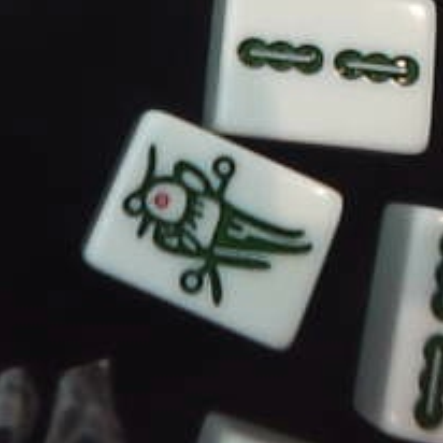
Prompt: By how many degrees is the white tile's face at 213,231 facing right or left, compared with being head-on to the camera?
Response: right by 10°

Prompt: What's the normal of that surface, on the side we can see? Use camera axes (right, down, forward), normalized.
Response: [0.17, 0.04, -0.98]

